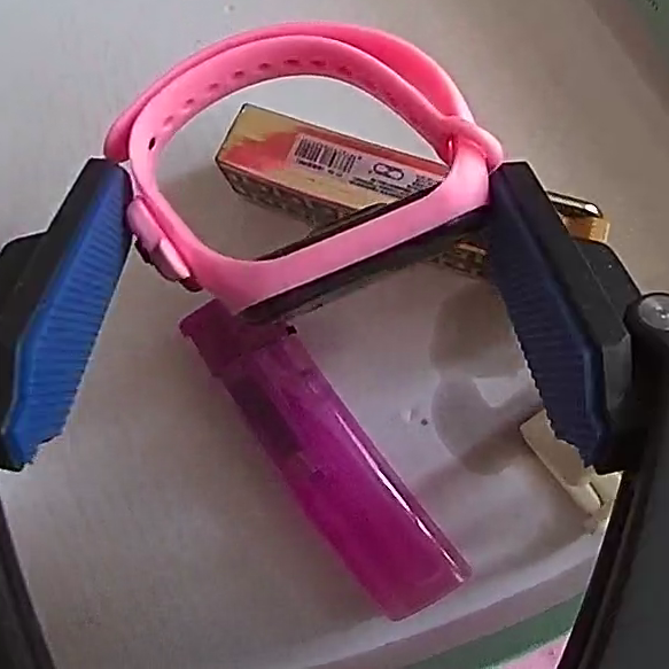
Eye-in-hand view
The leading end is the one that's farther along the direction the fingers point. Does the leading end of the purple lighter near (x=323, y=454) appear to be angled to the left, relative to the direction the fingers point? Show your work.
Ends: upper (x=218, y=297); lower (x=436, y=601)
Axis, lower to upper (right, down, forward): (-0.55, -0.83, 0.10)
Fingers: (-0.05, -0.68, 0.73)
Result: yep
